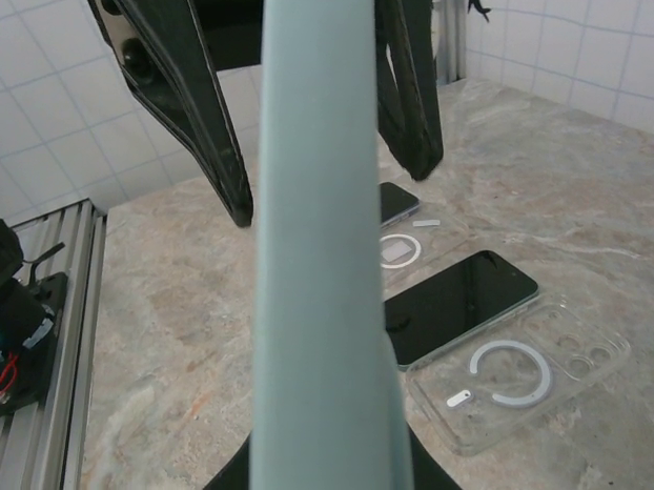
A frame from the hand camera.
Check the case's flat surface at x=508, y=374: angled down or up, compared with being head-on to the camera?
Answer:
Up
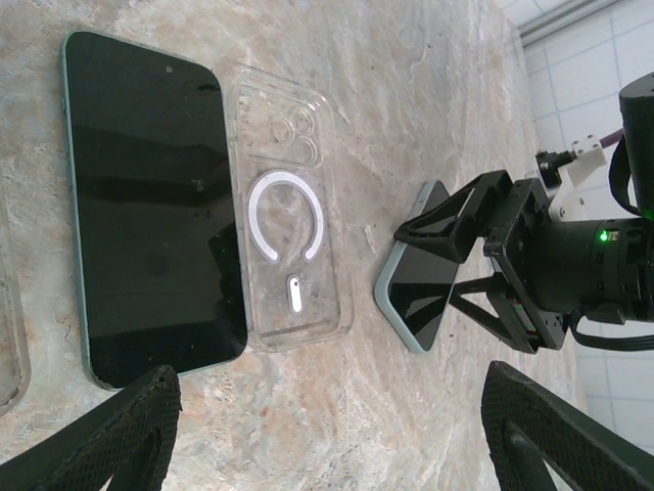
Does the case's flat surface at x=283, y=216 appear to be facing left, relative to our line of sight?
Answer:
No
